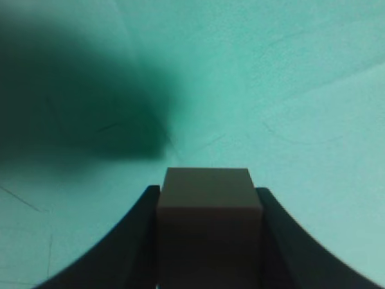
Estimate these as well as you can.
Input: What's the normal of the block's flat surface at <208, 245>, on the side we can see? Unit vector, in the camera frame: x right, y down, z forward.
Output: x=0.00, y=0.29, z=-0.96
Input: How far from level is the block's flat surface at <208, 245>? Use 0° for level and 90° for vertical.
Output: 5°.
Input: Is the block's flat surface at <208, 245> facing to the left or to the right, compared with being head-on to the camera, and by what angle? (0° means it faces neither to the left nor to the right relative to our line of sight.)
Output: 3° right.
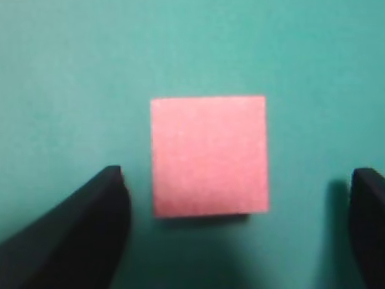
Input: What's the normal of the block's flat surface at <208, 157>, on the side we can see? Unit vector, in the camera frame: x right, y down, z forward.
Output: x=-0.03, y=0.10, z=-0.99
